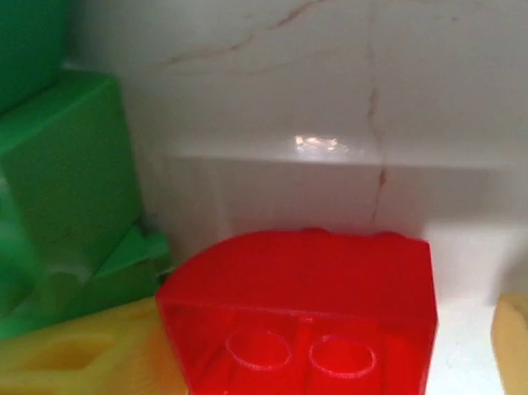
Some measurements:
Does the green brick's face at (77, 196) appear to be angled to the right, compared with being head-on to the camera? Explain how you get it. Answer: Normal (right, down, forward): x=0.97, y=0.14, z=-0.21
Result: Yes.
